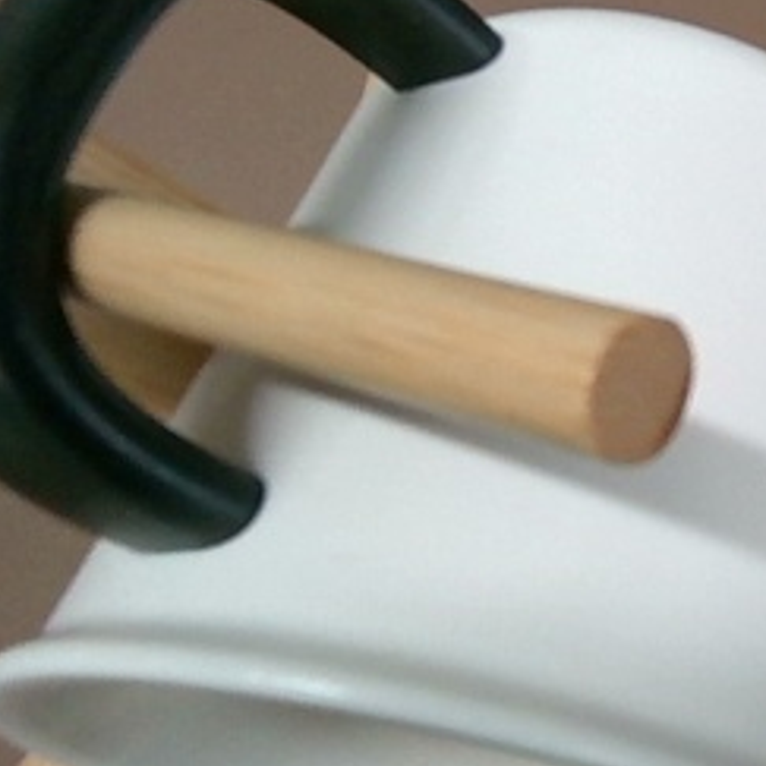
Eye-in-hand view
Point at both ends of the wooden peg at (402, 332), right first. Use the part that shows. (683, 411) and (68, 239)
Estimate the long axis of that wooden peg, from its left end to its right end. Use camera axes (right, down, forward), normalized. x=0.73, y=0.25, z=-0.64
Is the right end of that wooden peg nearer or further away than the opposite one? Nearer.
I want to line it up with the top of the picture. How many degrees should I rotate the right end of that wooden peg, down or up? Turn it 16° up.
